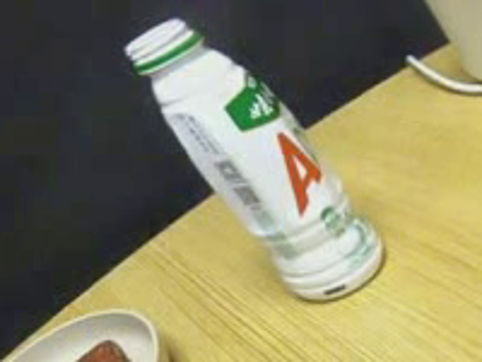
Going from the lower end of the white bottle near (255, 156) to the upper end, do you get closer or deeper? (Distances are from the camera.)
closer
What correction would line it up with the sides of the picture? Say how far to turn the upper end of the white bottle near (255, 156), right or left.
turn it right by 37°
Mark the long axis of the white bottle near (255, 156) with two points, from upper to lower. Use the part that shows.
(151, 29) and (349, 292)
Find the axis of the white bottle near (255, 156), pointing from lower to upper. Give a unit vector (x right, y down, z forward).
(-0.52, -0.82, -0.25)
